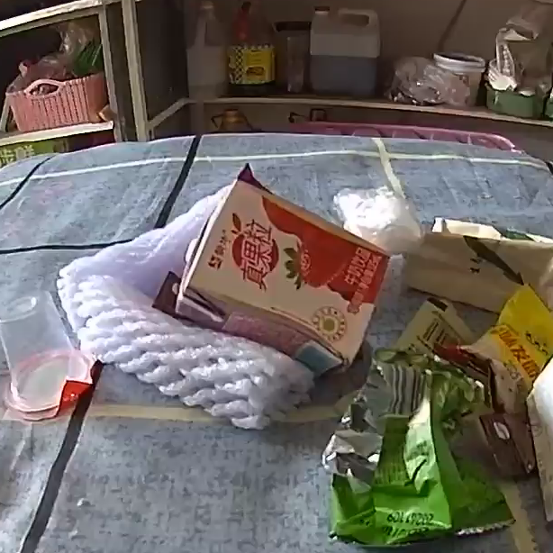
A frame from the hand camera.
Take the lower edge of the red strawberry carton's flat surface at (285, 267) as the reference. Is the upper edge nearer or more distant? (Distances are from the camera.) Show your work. Normal (right, down, forward): (0.25, -0.18, -0.95)
Result: more distant
